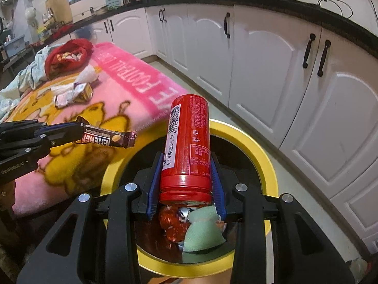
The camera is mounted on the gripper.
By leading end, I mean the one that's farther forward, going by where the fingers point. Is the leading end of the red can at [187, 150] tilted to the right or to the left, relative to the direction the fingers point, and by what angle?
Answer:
4 degrees right
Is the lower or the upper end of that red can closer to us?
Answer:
lower
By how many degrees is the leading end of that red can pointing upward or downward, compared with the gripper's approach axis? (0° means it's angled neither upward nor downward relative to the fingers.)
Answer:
35 degrees up
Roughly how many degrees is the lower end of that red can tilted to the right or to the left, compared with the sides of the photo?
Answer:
3 degrees left
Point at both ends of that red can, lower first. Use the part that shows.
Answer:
[184, 206] and [190, 94]
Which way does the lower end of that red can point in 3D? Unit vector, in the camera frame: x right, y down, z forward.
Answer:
[-0.04, 0.85, -0.52]
